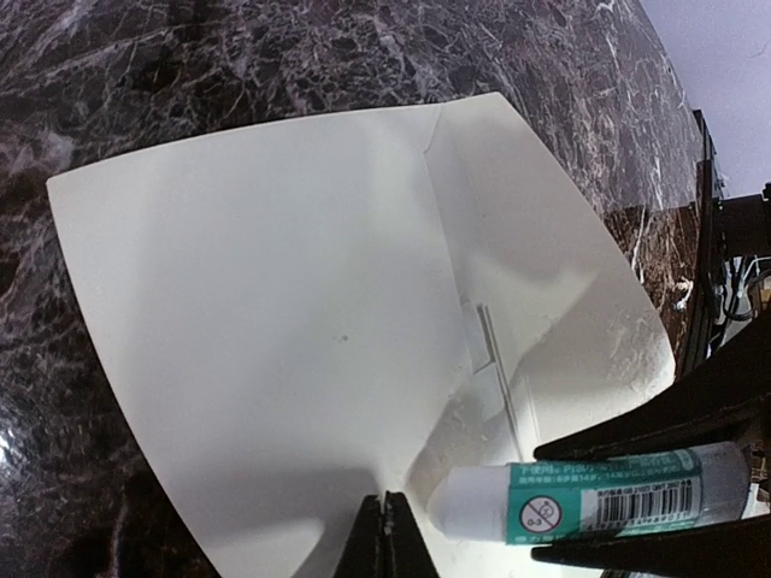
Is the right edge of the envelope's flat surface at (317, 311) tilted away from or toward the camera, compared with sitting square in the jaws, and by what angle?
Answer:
away by 35°
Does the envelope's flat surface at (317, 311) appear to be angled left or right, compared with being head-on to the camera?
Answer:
right
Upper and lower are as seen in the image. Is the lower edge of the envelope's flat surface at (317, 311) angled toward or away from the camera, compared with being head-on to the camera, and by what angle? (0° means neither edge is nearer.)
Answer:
toward by 2°
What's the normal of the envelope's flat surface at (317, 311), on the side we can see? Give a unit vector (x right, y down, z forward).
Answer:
x=0.58, y=-0.08, z=-0.81
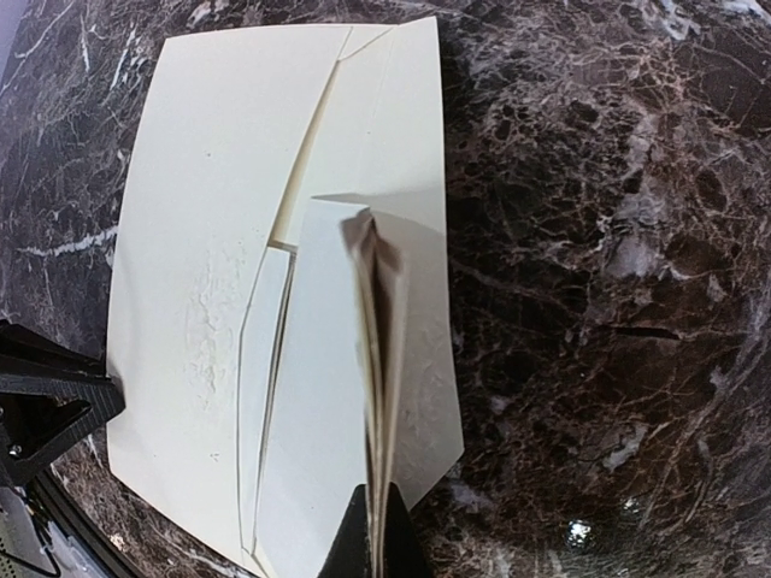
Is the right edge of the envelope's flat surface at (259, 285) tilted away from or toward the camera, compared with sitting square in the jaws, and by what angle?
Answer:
toward by 26°
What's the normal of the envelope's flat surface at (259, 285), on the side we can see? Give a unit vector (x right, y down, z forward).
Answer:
x=-0.42, y=0.02, z=-0.91
